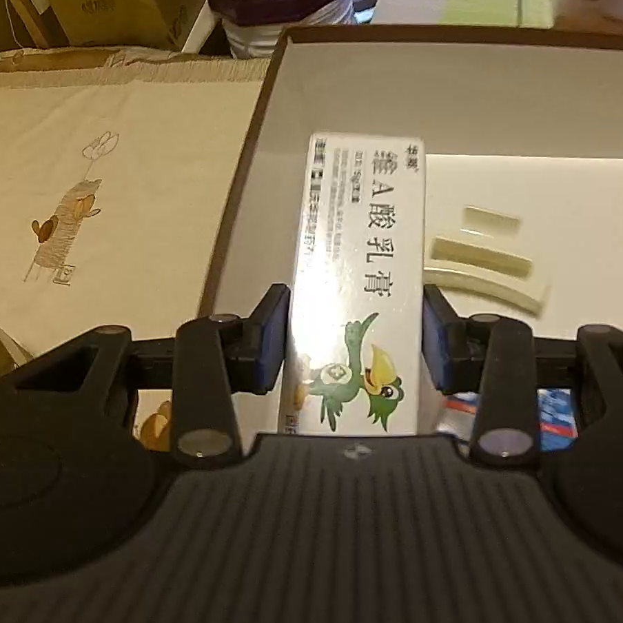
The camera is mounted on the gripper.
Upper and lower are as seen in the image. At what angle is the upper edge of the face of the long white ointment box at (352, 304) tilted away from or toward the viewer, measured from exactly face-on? away from the viewer by 11°
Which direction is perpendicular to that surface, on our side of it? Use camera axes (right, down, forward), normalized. [-0.08, -0.18, -0.98]
